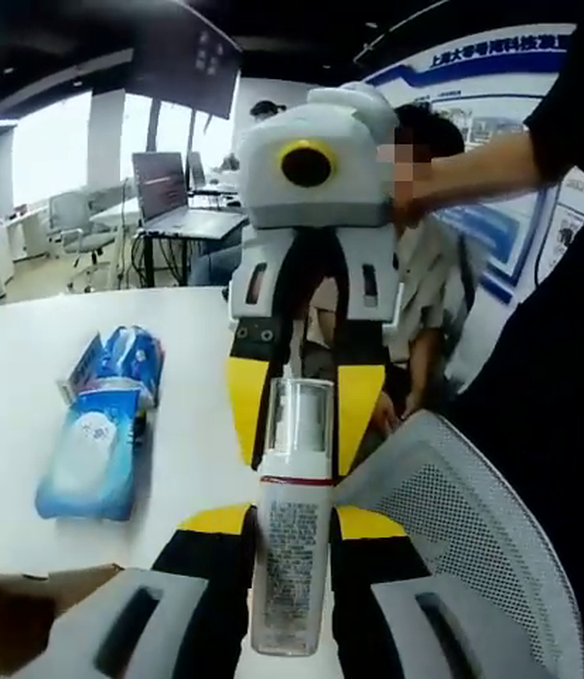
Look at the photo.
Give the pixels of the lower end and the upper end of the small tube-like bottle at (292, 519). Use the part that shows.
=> (282, 655) and (301, 379)
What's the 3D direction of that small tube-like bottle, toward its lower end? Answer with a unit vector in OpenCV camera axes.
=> x=-0.07, y=0.82, z=-0.57
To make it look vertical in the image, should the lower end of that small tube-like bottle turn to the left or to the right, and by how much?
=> turn it right by 4°
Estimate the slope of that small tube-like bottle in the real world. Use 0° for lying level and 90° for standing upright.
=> 22°
